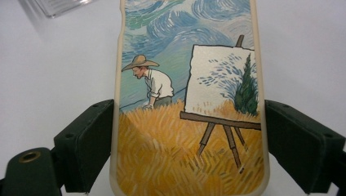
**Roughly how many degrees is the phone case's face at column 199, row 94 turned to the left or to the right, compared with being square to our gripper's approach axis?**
3° left.

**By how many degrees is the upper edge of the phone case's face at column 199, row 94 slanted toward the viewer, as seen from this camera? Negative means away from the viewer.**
-13

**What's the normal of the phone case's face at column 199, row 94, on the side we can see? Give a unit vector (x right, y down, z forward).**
[-0.04, -0.20, -0.98]

